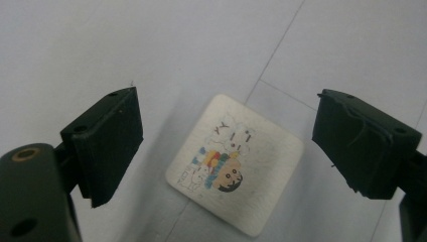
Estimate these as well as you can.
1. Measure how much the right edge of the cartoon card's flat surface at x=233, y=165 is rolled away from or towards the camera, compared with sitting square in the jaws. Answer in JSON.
{"direction": "away", "degrees": 1}
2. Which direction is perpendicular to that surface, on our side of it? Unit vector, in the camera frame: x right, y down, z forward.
[0.02, -0.18, -0.98]
